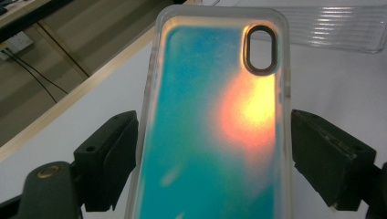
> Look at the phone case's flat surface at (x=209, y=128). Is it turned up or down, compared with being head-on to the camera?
Up
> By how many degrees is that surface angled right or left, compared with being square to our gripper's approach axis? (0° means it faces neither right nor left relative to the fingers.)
3° left
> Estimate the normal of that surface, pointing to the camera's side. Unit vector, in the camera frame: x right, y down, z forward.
x=-0.04, y=-0.27, z=-0.96
